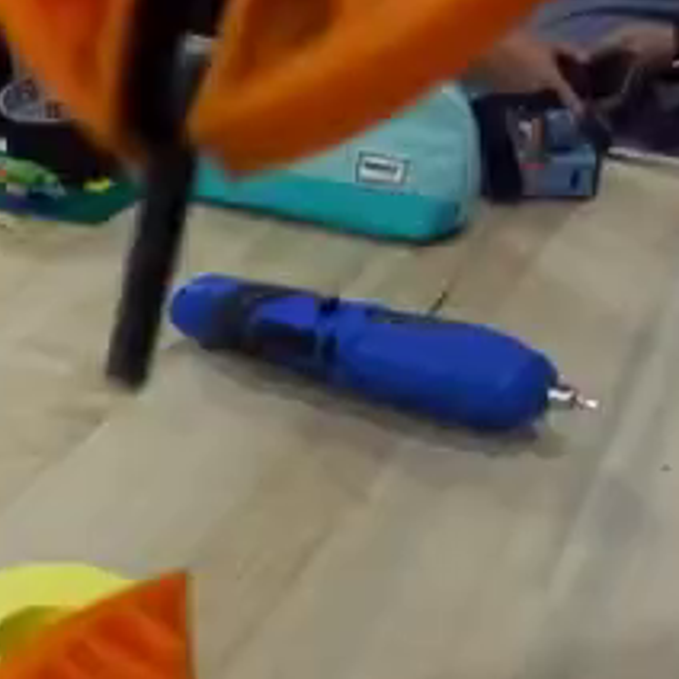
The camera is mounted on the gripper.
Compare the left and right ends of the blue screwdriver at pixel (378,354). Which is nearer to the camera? The right end.
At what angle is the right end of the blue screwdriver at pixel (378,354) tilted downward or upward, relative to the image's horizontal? 15° downward.
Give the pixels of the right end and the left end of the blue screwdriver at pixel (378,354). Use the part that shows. (592,411) and (172,299)
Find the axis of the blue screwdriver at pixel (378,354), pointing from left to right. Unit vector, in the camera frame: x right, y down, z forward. (0.86, 0.23, -0.45)
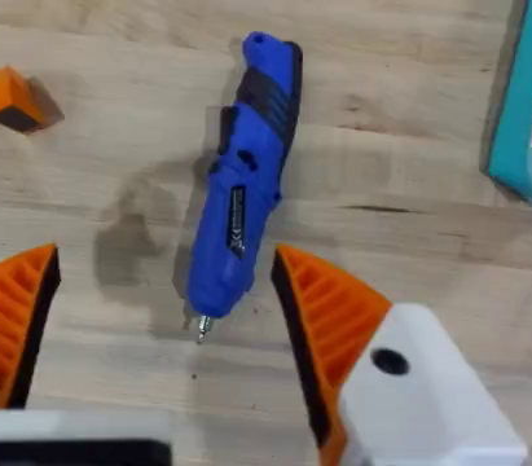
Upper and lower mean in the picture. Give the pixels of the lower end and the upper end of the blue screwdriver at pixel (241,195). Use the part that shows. (199,342) and (286,37)
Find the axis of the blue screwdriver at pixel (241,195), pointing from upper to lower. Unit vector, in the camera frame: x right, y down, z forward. (-0.27, 0.96, -0.03)
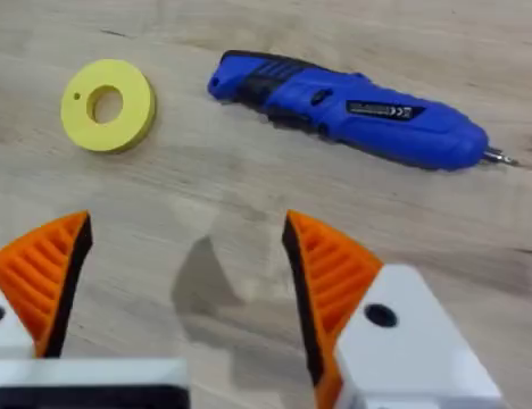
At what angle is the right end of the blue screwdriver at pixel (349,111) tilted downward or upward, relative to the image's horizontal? 18° downward.
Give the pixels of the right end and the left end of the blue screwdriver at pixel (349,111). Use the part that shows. (517,165) and (213,67)
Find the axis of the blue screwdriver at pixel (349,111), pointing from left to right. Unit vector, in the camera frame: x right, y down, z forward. (0.91, 0.39, -0.12)
